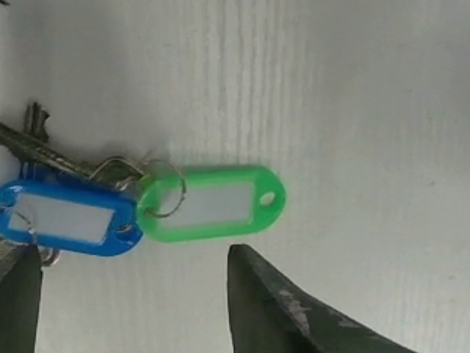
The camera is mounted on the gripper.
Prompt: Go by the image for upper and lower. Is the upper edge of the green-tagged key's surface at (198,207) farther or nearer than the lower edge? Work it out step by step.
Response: Normal (right, down, forward): (0.31, 0.45, -0.84)
Result: nearer

